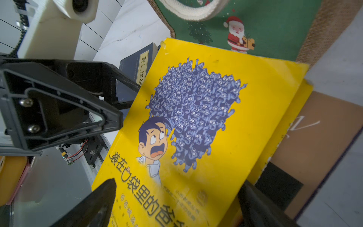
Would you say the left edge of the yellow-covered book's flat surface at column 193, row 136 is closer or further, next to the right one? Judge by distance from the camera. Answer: Further
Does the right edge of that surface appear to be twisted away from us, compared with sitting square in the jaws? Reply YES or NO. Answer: NO
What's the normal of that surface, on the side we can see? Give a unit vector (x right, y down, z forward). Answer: x=-0.48, y=-0.26, z=-0.84
